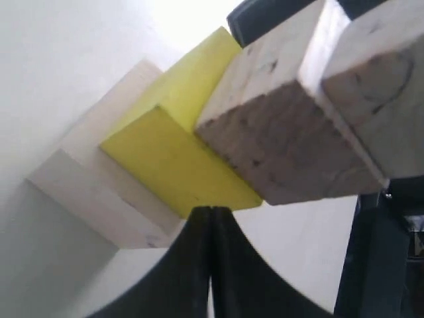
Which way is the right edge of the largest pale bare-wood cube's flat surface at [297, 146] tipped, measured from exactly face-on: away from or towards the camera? Towards
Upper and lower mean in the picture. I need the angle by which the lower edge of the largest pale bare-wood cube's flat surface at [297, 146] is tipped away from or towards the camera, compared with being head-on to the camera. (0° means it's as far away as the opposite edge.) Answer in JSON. {"direction": "away", "degrees": 46}
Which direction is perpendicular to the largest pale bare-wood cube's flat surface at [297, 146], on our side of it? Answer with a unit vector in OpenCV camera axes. x=-0.41, y=0.72, z=-0.56
